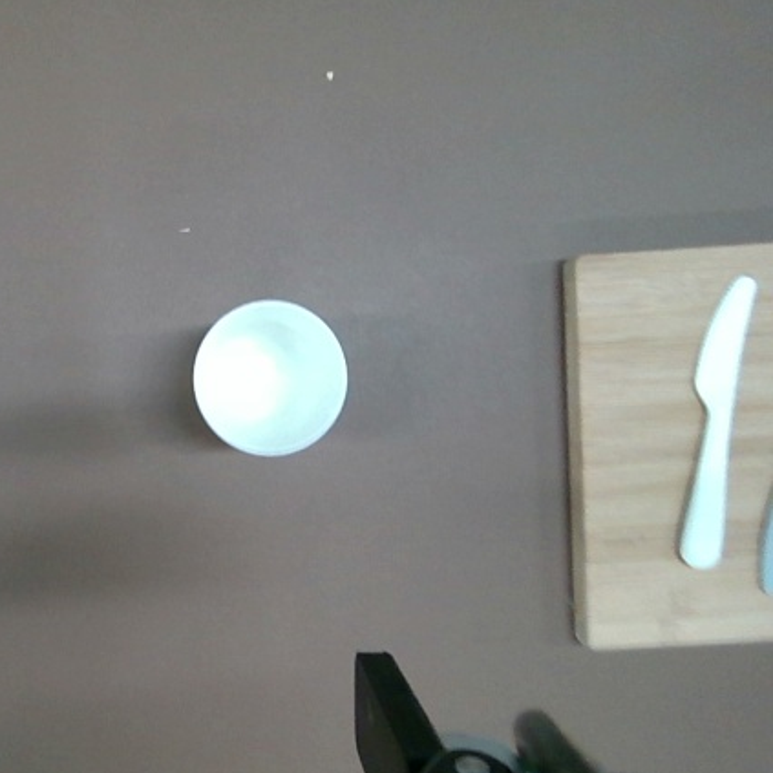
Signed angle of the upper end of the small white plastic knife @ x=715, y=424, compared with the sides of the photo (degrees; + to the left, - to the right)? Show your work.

Ends: upper x=731, y=277; lower x=700, y=568
Result: -6

